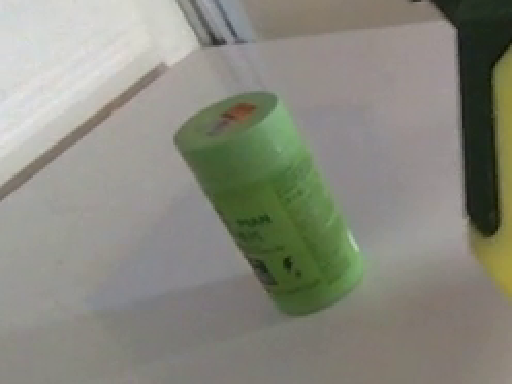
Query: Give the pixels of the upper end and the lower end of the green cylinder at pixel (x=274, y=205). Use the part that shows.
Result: (x=217, y=102) and (x=329, y=304)
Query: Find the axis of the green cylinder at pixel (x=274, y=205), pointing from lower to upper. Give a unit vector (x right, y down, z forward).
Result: (-0.42, -0.80, -0.44)
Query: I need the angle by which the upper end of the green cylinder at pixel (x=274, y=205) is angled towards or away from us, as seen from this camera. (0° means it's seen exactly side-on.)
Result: Towards us by 28°
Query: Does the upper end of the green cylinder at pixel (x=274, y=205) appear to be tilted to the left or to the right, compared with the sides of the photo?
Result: To the left
